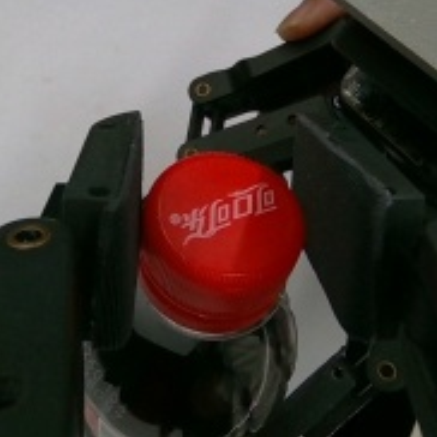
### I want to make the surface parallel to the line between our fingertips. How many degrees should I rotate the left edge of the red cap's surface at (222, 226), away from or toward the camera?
Turn it away from the camera by 4 degrees

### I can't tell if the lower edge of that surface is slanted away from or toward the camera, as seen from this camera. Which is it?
Toward the camera

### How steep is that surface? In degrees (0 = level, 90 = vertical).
7 degrees

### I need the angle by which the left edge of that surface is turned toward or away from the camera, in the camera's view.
Toward the camera by 8 degrees

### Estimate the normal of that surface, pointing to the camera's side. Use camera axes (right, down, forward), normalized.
[0.12, -0.42, -0.90]

